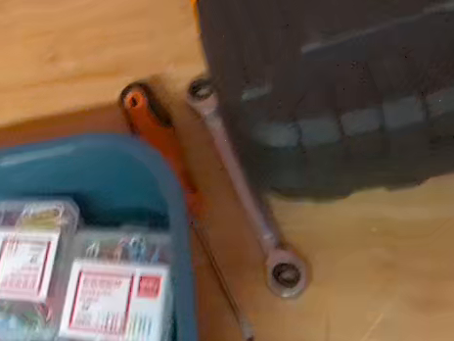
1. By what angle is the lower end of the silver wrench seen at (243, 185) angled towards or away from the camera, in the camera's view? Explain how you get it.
Ends: lower (297, 296); upper (192, 80)
Axis, upper to lower (right, down, forward): [0.37, 0.76, -0.54]
Result: 32 degrees towards
